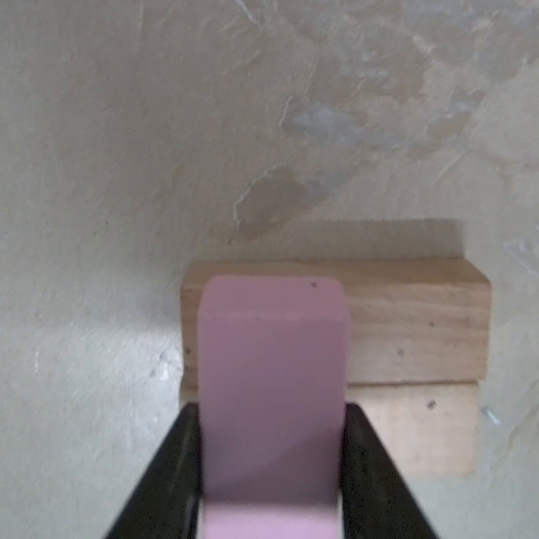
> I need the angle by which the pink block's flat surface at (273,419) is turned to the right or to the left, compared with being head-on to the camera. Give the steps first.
Normal (right, down, forward): x=0.00, y=0.32, z=-0.95
Result: 0°.
